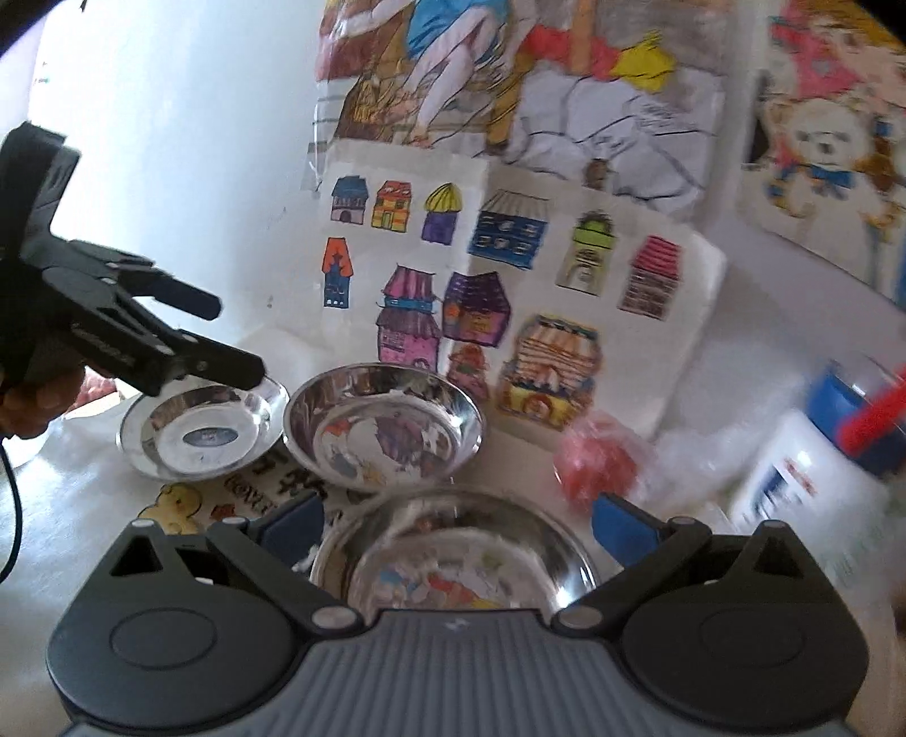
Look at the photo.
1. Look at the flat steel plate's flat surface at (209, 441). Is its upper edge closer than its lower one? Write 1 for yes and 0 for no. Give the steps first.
Normal (right, down, forward): [0.15, -0.86, -0.48]
Result: 0
